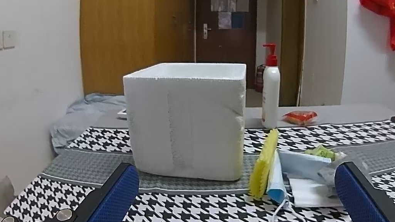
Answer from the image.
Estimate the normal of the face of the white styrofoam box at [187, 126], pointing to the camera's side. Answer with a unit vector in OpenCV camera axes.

[-0.20, 0.31, -0.93]

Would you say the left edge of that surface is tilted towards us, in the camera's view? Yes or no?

No.

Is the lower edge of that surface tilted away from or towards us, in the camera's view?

Away.

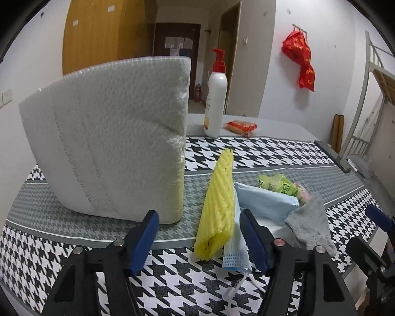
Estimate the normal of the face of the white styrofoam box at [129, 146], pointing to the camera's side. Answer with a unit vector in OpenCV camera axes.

[0.06, 0.57, -0.82]

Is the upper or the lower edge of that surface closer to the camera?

Upper.

